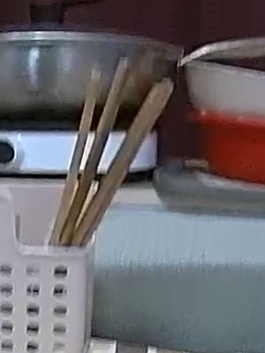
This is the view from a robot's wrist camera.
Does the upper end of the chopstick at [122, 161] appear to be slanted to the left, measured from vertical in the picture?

no

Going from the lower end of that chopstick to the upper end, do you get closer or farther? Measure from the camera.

closer

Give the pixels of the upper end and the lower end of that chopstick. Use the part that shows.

[168, 77] and [75, 246]

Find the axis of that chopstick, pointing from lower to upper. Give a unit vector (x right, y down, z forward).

[0.45, -0.77, -0.45]

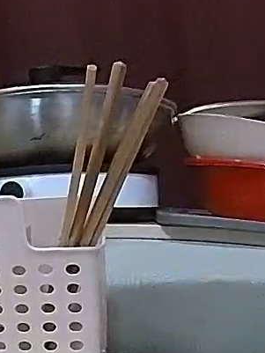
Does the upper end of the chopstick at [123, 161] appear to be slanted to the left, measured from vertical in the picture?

no

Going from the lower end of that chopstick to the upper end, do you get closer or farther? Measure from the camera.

closer

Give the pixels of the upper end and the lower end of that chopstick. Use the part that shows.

[161, 77] and [84, 247]

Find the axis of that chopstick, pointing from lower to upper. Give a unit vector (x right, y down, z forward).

[0.40, -0.86, -0.32]

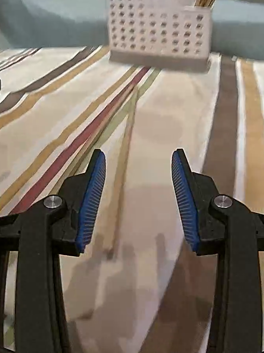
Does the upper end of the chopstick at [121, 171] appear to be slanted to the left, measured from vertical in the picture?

no

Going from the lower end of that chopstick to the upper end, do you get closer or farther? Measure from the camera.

farther

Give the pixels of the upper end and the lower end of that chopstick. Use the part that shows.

[135, 88] and [107, 254]

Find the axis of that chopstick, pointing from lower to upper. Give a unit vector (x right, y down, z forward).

[0.09, -0.73, 0.68]

